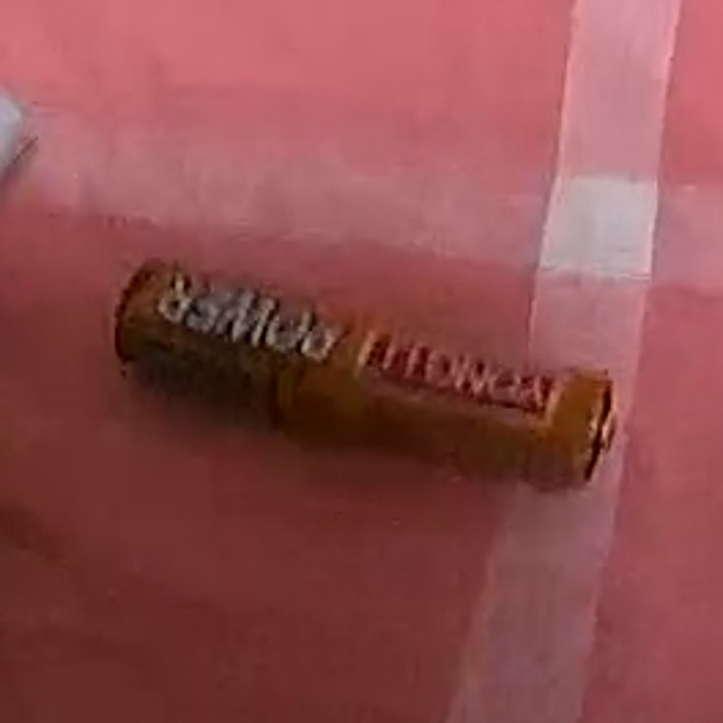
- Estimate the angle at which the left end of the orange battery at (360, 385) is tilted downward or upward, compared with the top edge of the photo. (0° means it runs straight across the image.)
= 15 degrees up
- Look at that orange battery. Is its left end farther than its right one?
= yes
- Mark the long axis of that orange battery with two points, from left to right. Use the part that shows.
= (114, 312) and (609, 449)
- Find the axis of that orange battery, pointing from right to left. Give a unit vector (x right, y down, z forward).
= x=-0.92, y=-0.25, z=0.31
